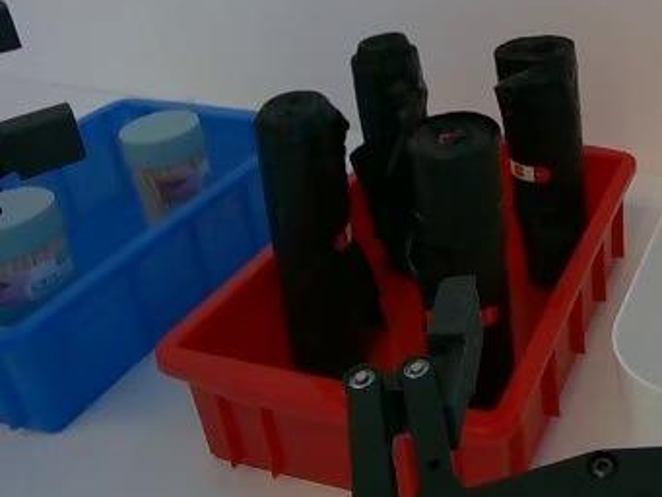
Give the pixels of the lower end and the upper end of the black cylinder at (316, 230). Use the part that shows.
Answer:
(339, 377) and (295, 91)
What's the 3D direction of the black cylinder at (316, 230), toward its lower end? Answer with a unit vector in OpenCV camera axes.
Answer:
x=0.15, y=0.81, z=0.57
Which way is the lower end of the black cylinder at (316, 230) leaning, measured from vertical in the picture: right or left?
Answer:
right
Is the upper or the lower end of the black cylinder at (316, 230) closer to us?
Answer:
upper
